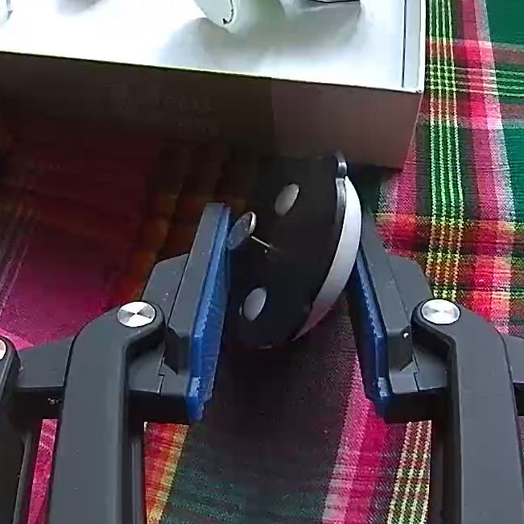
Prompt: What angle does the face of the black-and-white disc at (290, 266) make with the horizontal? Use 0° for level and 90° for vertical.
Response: 46°

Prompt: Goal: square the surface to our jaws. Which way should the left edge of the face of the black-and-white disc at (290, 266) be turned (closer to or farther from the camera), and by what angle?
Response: Turn it closer to the camera by 49°

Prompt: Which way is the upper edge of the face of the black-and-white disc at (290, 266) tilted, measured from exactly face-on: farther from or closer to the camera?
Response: Farther from the camera

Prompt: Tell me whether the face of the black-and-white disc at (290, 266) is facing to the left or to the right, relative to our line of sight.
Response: To the left

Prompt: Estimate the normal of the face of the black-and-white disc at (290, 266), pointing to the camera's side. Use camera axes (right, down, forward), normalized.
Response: x=-0.78, y=-0.31, z=-0.55

